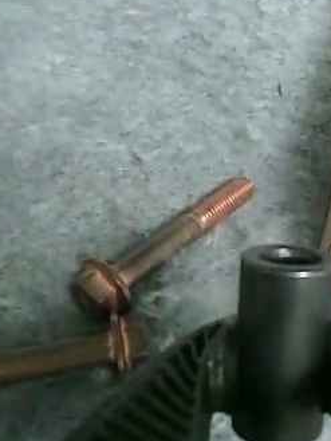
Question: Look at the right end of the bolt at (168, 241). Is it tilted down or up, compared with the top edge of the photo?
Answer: up

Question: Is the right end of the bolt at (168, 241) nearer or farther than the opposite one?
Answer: farther

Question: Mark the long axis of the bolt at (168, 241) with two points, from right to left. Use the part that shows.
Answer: (251, 180) and (78, 306)

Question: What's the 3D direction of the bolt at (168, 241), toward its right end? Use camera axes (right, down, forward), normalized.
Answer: x=0.69, y=-0.49, z=0.53

